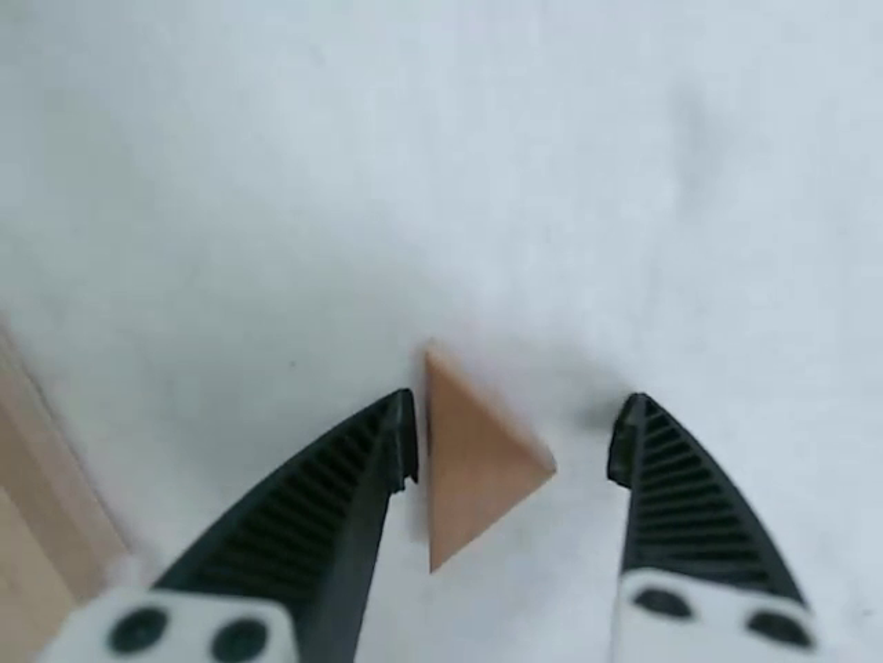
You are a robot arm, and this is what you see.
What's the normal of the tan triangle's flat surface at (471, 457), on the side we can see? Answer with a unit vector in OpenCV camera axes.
(-0.06, 0.28, -0.96)
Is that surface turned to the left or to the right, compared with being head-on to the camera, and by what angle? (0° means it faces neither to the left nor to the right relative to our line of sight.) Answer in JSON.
{"direction": "left", "degrees": 1}
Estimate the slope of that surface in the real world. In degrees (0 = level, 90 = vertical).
2 deg
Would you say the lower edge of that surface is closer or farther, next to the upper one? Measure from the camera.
farther
